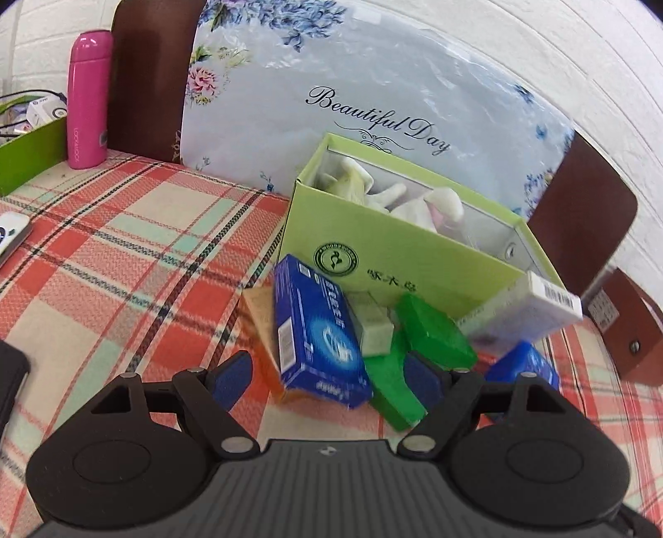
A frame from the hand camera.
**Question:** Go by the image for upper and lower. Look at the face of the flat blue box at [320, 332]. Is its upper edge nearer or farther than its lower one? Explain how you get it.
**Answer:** Normal (right, down, forward): [0.66, -0.68, -0.33]
Result: farther

